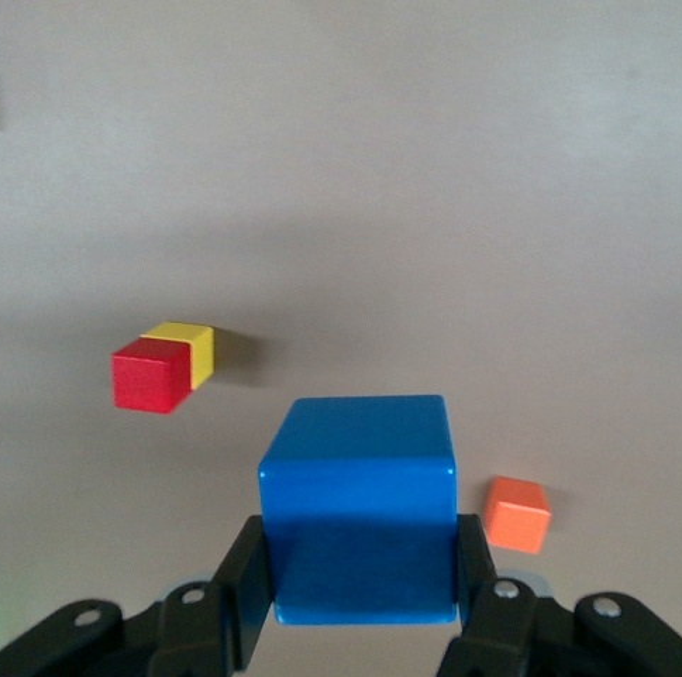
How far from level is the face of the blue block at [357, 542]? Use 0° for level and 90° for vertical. 8 deg
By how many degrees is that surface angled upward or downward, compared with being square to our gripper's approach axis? down by 3 deg
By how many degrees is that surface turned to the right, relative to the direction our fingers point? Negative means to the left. -2
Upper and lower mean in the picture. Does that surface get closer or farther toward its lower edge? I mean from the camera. farther
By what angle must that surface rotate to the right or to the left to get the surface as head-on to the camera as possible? turn it right by 6 deg
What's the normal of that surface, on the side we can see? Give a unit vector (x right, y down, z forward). [-0.12, 0.16, -0.98]
